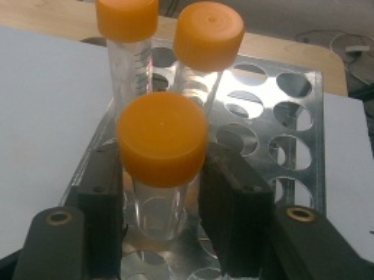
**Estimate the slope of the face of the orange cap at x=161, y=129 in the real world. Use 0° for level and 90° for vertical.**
8°

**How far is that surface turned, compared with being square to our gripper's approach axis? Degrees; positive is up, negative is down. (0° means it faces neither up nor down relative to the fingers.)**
45

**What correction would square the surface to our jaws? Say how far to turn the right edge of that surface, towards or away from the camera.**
Turn it away from the camera by 2°

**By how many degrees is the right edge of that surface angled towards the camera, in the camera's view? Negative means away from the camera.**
-2

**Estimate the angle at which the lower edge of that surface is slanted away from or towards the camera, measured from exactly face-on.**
Towards by 34°

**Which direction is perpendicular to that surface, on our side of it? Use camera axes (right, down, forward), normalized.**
[0.10, -0.54, -0.84]

